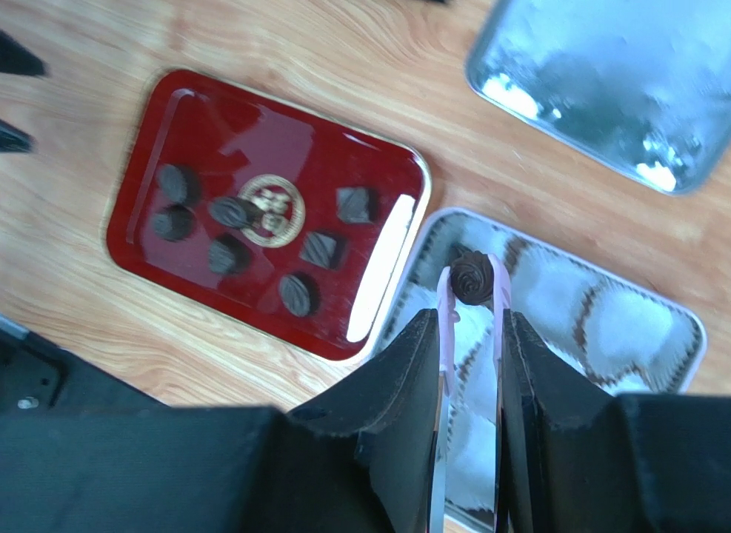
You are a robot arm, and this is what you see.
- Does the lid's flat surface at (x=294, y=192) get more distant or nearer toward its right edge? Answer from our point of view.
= nearer
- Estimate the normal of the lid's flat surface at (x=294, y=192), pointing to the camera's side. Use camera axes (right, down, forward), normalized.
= (-0.35, 0.00, -0.94)
